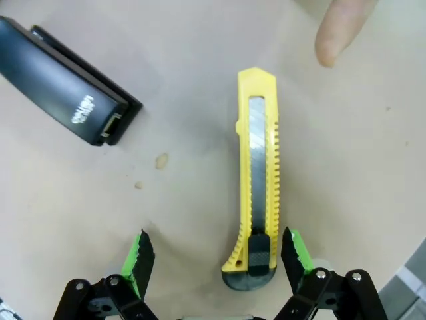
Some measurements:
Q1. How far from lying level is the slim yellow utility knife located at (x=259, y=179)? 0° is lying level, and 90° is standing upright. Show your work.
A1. Ends: lower (x=254, y=291); upper (x=256, y=68)
Axis, upper to lower (right, down, forward): x=0.02, y=0.99, z=0.11
Up: x=-0.02, y=0.15, z=-0.99
Result: 2°

